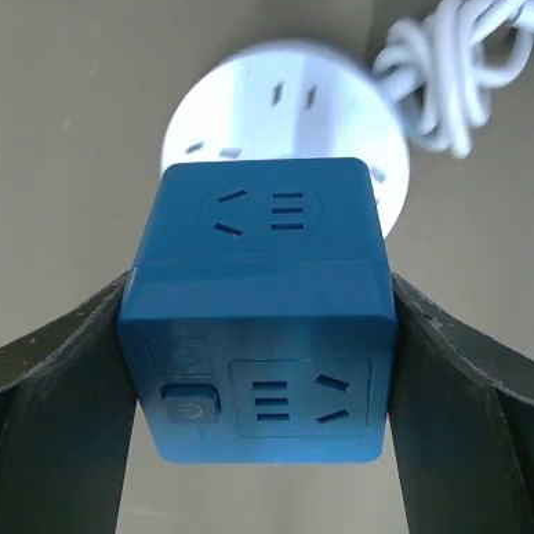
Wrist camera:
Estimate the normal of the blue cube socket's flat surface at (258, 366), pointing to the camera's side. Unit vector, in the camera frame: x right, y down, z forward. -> x=-0.04, y=0.60, z=-0.80
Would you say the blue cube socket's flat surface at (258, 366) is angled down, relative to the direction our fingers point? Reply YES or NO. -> NO
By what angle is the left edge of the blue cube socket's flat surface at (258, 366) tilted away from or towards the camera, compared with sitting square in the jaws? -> Away by 2 degrees
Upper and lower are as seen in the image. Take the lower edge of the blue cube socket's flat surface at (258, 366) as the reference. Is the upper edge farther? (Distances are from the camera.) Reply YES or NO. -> NO
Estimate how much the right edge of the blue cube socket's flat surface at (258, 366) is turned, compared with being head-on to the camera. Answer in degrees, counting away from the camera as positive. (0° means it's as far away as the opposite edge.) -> -4
